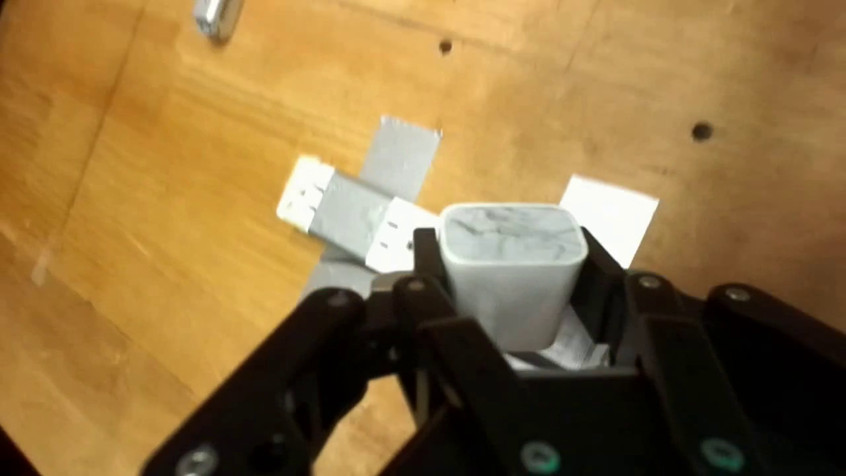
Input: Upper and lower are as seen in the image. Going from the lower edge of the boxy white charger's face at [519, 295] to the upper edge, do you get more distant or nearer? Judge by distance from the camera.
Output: nearer
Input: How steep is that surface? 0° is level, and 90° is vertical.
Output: 50 degrees
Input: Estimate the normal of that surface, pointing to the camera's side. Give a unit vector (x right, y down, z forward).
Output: (0.04, 0.60, -0.80)
